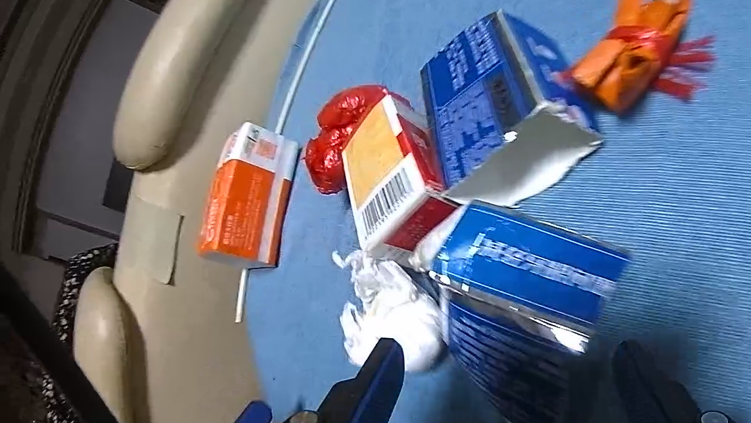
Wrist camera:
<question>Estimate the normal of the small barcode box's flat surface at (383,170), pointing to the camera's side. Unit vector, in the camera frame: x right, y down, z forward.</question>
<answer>x=-0.76, y=-0.29, z=-0.57</answer>
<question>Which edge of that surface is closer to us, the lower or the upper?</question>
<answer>the lower edge</answer>
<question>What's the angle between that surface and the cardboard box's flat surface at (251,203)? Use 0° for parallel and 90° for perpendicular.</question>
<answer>87 deg</answer>
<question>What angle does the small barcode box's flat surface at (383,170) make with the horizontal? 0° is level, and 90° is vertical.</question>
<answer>0 deg</answer>
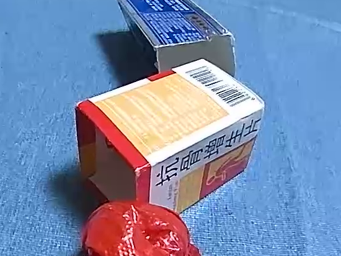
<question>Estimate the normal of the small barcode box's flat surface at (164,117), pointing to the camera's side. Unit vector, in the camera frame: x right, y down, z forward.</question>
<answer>x=0.17, y=-0.71, z=-0.68</answer>
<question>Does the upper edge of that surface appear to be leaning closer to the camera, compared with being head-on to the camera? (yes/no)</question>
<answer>no</answer>
